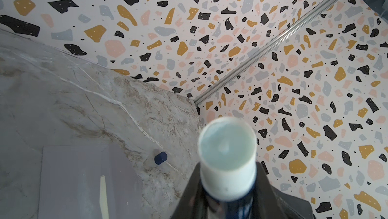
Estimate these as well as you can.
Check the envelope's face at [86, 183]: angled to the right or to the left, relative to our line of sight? right
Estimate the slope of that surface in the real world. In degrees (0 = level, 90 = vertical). 0 degrees
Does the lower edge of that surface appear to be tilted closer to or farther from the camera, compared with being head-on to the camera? closer
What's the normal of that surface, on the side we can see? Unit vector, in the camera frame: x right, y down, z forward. x=0.74, y=-0.51, z=-0.44
